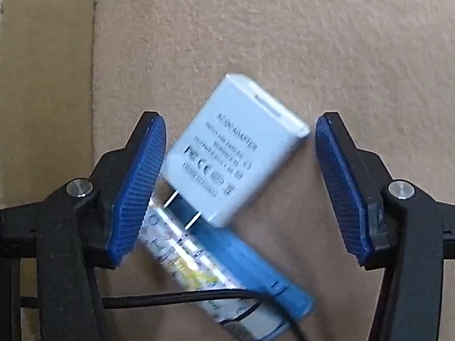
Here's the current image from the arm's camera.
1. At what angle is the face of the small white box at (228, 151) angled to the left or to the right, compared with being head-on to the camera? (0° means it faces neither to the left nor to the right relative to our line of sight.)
Left by 26°
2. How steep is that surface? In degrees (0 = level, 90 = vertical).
1°
